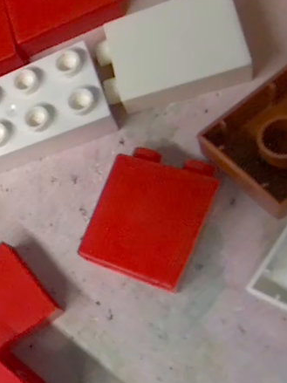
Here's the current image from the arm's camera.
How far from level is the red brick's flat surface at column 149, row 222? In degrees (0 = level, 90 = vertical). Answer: 4°
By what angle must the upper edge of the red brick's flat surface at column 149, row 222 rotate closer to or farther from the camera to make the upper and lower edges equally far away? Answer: turn it closer to the camera by 8°
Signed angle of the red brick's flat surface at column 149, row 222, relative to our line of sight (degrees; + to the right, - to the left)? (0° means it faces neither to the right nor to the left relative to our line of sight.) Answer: -3
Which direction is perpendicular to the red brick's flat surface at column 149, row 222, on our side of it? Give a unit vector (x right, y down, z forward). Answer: [-0.06, -0.18, -0.98]
